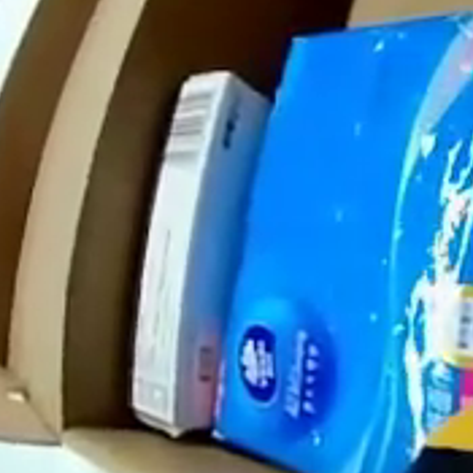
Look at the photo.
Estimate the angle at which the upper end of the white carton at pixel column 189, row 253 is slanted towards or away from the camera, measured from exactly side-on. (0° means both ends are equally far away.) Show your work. Ends: upper column 230, row 75; lower column 173, row 434
Axis, lower to upper (right, down, forward): (0.19, -0.97, 0.16)
Result: away by 7 deg
